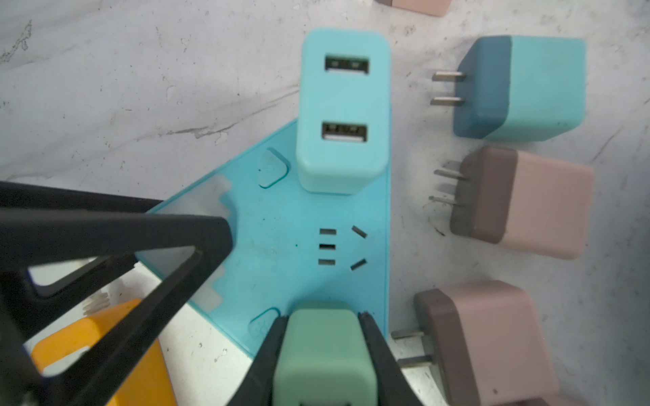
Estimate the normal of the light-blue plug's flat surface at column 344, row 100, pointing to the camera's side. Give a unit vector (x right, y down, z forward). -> [0.03, -0.03, -1.00]
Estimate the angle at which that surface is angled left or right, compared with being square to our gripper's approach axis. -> 0 deg.
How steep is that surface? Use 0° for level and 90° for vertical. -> 11 deg.
